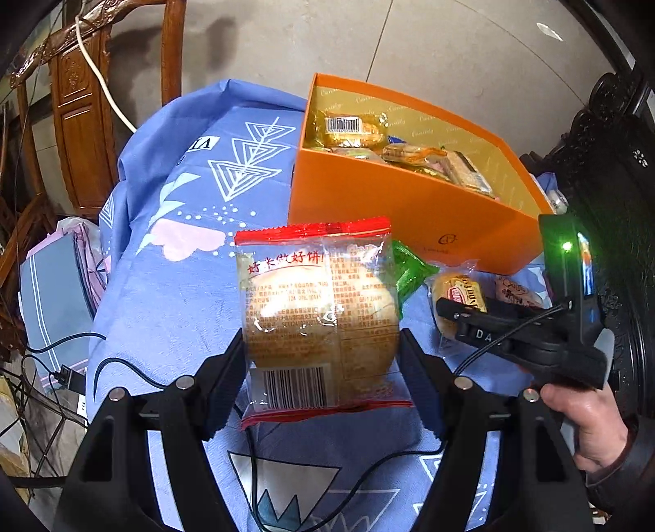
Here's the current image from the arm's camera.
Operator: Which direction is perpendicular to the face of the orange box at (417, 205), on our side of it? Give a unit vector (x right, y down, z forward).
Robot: (-0.02, 0.86, -0.51)
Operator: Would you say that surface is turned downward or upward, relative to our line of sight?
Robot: down
